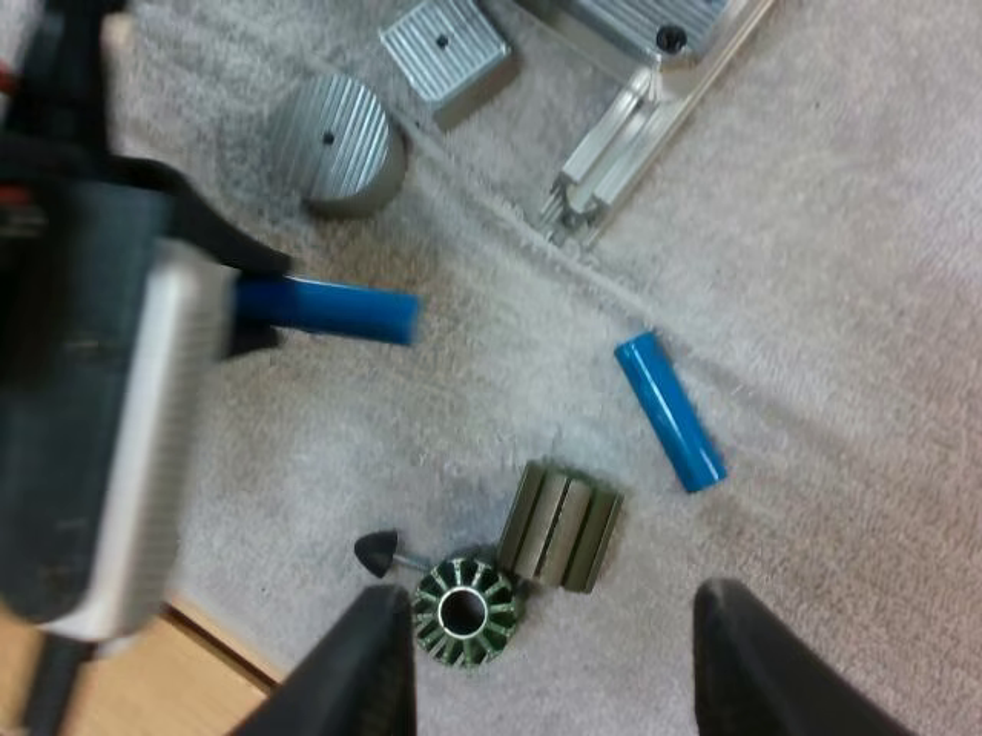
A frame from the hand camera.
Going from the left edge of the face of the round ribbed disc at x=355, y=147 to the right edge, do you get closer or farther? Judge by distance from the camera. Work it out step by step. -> Normal (right, down, forward): [-0.15, -0.04, -0.99]
Result: closer
